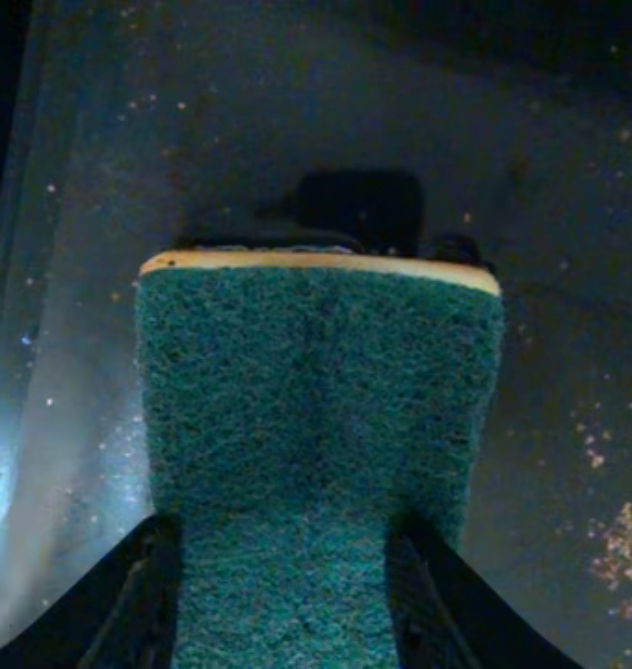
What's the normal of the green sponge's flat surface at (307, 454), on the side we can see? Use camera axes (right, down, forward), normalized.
[0.01, 0.23, -0.97]
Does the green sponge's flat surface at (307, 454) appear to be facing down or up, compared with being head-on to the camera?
down
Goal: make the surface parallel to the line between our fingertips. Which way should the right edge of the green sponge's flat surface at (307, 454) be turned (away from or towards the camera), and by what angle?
turn it away from the camera by 3 degrees
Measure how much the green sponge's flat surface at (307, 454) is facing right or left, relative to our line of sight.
0 degrees
